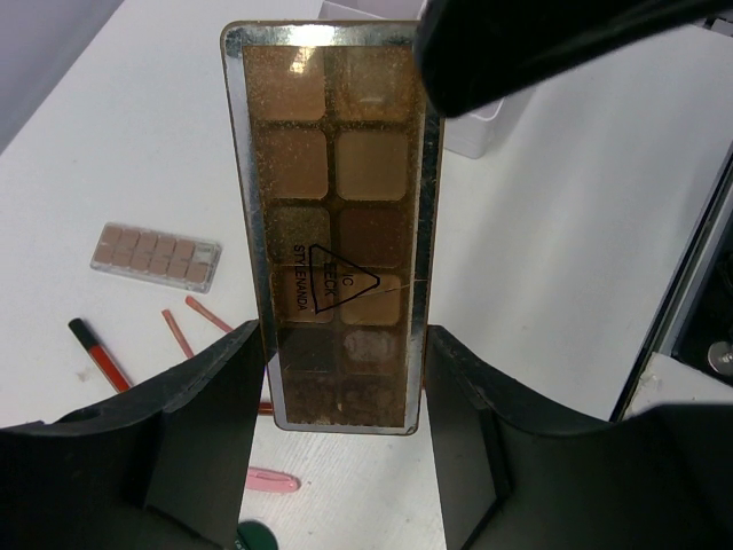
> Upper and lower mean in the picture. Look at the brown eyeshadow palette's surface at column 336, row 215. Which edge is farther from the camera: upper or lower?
The lower edge
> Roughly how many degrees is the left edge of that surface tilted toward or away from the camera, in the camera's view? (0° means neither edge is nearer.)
Away from the camera by 6°
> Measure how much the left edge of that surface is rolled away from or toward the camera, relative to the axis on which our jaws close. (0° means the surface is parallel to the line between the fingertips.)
Away from the camera by 2°
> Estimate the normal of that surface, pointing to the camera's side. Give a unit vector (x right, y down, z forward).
(-0.04, 0.47, -0.88)
